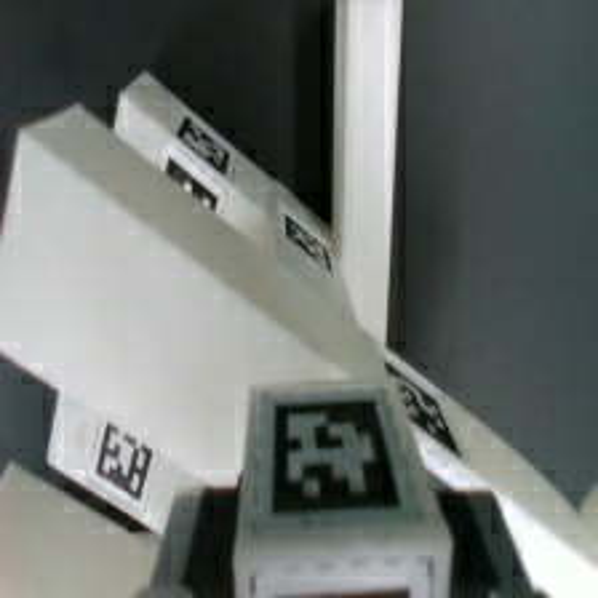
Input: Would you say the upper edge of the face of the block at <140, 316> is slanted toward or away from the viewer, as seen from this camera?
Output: Toward.
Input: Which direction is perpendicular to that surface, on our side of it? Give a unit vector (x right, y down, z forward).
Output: (0.09, 0.36, -0.93)
